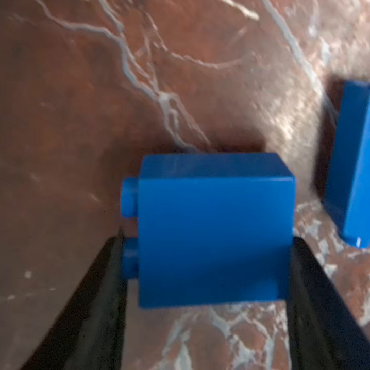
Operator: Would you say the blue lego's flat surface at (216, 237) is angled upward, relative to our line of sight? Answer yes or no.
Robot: No.
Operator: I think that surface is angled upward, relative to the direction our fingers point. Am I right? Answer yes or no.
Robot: Yes.
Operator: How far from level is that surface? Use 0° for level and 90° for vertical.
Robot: 3°.
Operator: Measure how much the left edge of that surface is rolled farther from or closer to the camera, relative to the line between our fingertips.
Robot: 5° closer.
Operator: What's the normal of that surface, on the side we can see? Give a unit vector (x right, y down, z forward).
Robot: [0.03, 0.42, -0.91]
